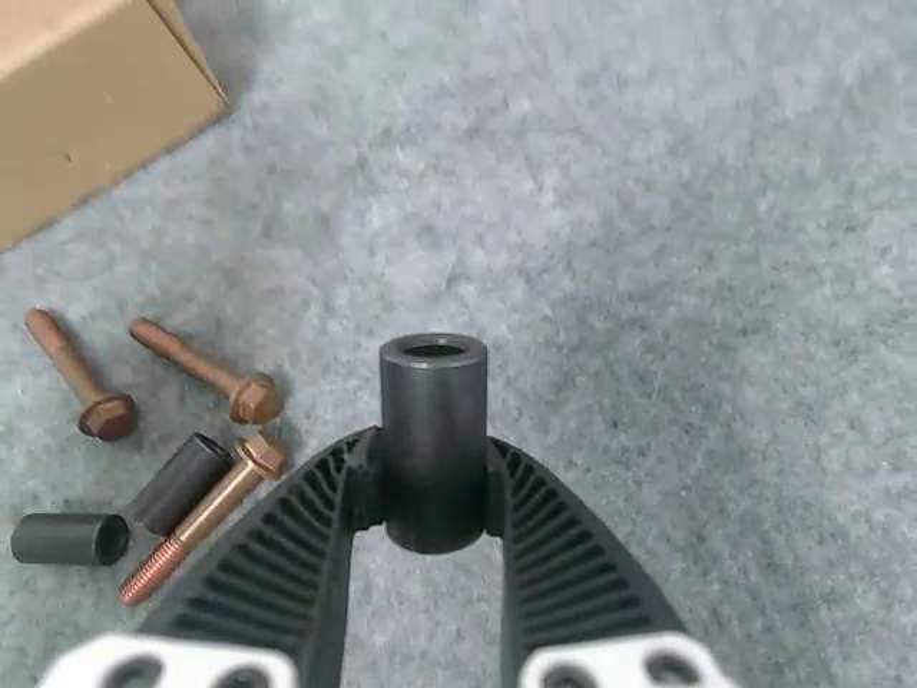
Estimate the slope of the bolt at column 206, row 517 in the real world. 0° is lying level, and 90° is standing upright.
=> 6 degrees
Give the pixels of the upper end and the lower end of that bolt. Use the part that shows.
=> column 278, row 441 and column 124, row 603
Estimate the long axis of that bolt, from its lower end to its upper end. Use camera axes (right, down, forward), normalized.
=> [0.69, -0.73, 0.04]
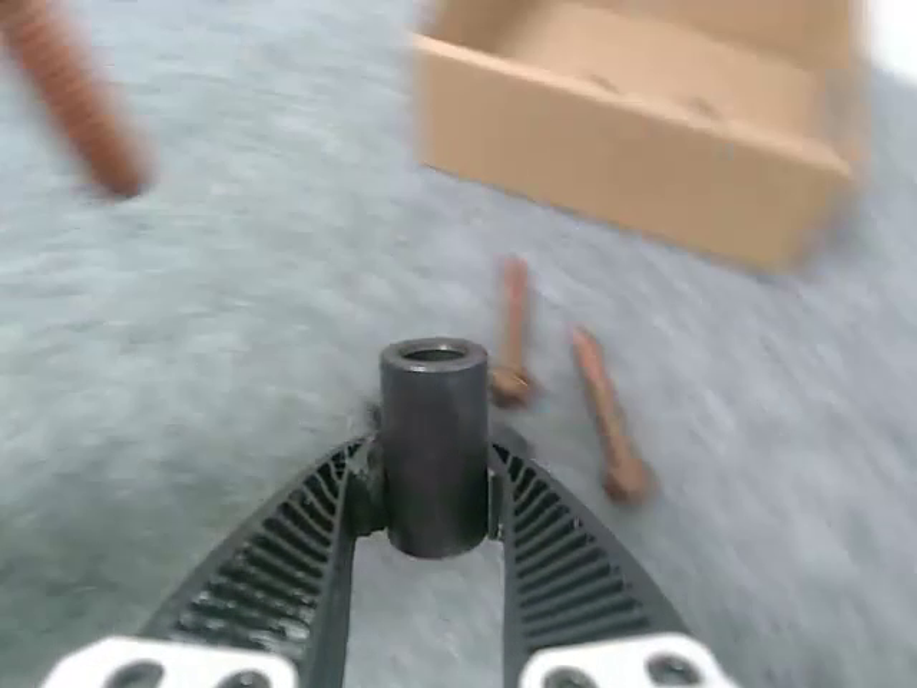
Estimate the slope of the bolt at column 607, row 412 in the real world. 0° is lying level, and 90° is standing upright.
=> 6 degrees
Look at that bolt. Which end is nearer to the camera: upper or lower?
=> the lower end
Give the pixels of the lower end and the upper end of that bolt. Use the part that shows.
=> column 635, row 502 and column 580, row 326
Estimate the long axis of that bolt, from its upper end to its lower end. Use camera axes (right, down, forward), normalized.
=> [0.12, 0.78, -0.61]
